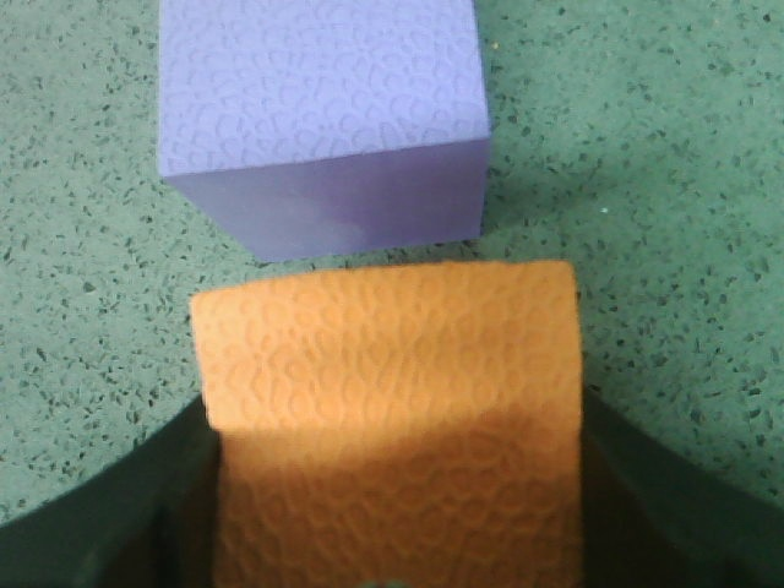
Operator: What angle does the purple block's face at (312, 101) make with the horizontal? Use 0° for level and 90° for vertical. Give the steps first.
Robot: Normal (right, down, forward): (-0.11, -0.21, -0.97)
Up: (-0.11, -0.21, -0.97)
Result: 0 degrees
